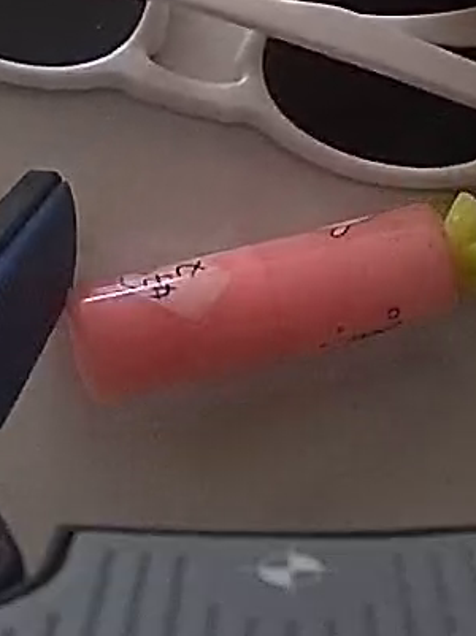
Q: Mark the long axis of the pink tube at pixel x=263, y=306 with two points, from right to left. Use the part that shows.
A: x=452, y=253 and x=73, y=352
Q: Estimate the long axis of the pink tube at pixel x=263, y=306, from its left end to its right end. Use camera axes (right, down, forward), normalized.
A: [0.96, -0.26, 0.12]
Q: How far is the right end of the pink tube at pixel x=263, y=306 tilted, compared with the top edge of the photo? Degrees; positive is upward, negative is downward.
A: 15
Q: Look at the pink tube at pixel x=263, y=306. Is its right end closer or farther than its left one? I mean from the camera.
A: farther
